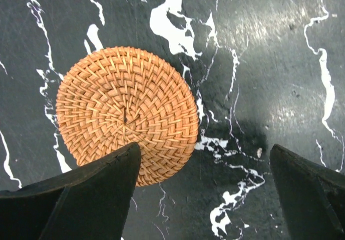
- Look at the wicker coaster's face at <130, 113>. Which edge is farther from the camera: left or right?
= The left edge
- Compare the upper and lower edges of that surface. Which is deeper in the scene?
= The lower edge
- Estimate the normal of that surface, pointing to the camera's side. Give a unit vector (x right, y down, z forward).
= x=-0.18, y=0.22, z=-0.96
